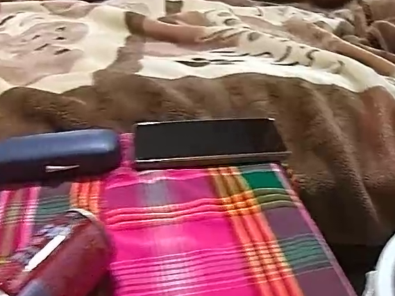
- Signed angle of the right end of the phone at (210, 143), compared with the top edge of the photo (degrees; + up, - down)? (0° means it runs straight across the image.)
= 4
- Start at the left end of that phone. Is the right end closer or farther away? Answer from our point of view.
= Farther away.
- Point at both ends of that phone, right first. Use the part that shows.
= (287, 139) and (134, 150)
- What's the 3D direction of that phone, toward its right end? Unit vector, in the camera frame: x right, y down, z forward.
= x=0.99, y=-0.07, z=0.15
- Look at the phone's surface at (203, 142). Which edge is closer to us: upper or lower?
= Lower.
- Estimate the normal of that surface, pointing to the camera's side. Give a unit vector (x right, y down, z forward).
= x=0.03, y=-0.84, z=-0.55
